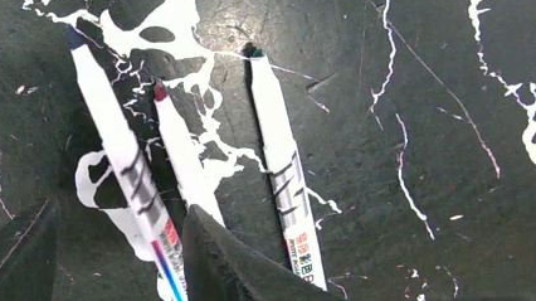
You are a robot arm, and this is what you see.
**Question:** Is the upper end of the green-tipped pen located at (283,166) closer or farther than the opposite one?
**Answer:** Closer.

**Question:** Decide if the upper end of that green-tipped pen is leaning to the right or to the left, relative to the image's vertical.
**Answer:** Left.

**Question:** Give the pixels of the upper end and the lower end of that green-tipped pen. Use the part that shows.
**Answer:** (253,47) and (314,292)

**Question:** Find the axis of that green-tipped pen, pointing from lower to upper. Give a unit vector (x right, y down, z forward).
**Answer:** [-0.22, -0.88, -0.42]

